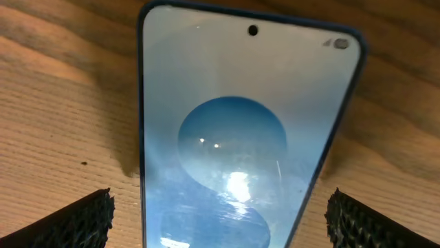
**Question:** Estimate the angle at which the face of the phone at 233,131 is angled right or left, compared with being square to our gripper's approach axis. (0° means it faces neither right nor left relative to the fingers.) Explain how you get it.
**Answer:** Normal (right, down, forward): x=-0.06, y=0.40, z=-0.92
Fingers: x=0.01, y=-0.44, z=0.90
Result: Left by 3 degrees.

